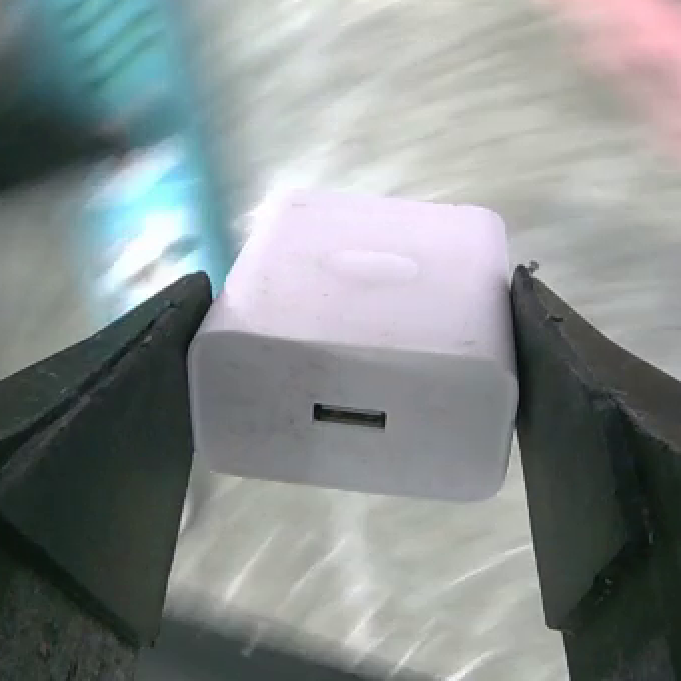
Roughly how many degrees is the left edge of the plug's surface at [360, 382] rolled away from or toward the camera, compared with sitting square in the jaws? 7 deg away
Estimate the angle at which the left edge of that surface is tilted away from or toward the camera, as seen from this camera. 11 deg away
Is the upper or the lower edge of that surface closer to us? upper
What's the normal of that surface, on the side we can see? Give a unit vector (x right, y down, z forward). x=-0.18, y=0.55, z=-0.82
